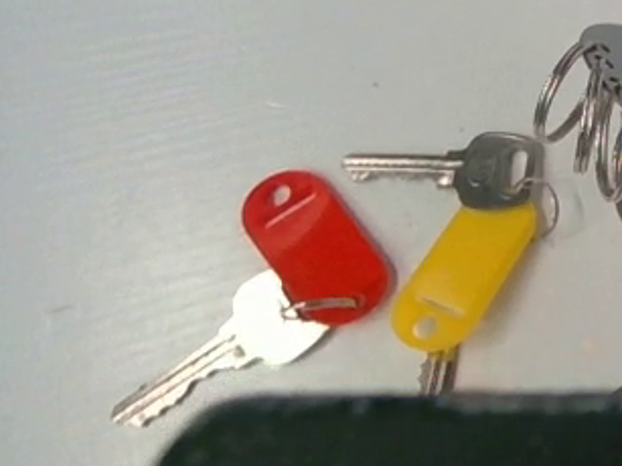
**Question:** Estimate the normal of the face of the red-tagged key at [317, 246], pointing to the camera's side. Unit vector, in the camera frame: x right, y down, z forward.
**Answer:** x=-0.35, y=-0.34, z=-0.87

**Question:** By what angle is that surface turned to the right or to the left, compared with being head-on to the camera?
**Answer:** 21° to the left

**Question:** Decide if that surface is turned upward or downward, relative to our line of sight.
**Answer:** Upward

